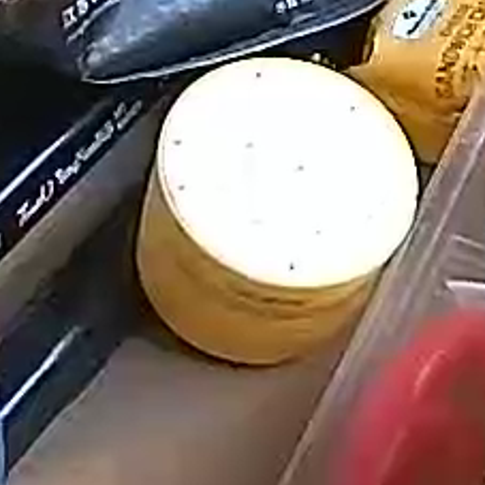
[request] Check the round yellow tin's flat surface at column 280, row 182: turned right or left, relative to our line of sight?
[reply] Right
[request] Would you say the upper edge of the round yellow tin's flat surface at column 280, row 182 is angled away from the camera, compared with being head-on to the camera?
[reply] Yes
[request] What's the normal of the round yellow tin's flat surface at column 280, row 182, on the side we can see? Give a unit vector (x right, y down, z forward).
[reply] [0.17, -0.42, -0.89]
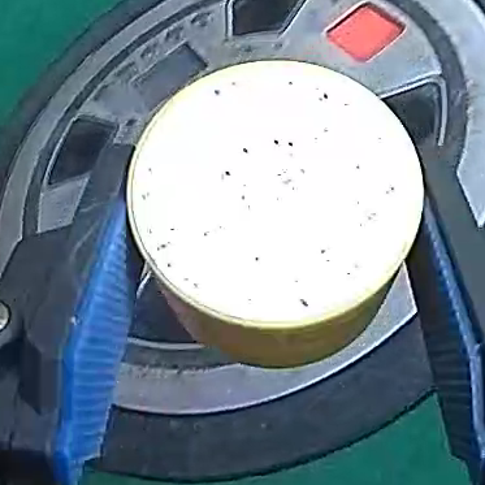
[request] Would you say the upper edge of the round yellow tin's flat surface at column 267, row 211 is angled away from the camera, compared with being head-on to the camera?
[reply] Yes
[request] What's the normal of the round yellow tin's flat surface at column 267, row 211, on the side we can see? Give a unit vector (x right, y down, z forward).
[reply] [-0.02, -0.40, -0.92]
